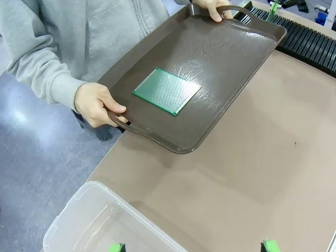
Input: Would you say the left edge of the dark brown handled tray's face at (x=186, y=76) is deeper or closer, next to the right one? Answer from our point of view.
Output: deeper
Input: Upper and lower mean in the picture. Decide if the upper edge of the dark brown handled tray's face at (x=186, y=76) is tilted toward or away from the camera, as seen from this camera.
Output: away
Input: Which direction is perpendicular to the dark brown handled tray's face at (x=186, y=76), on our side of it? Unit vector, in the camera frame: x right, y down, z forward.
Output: [-0.25, -0.53, -0.81]
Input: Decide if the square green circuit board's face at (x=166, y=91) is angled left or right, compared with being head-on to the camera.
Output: left
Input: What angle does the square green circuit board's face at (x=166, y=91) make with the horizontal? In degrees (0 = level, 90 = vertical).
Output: 4°
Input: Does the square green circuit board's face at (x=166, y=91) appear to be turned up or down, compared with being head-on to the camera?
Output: up
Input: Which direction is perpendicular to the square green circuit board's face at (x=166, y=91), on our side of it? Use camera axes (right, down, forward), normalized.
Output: [-0.24, -0.53, -0.81]
